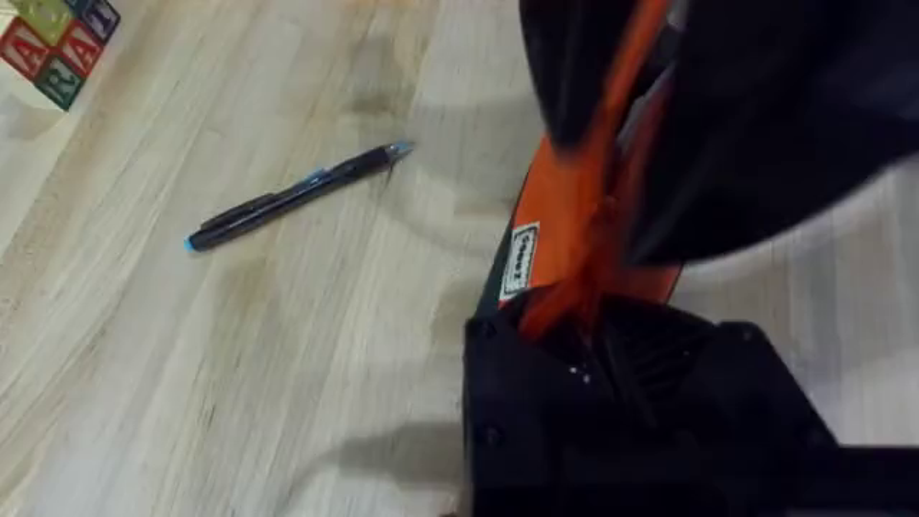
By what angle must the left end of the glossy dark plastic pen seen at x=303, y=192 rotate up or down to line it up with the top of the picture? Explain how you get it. Ends: left x=184, y=244; right x=411, y=144
Result: Turn it 24 degrees up
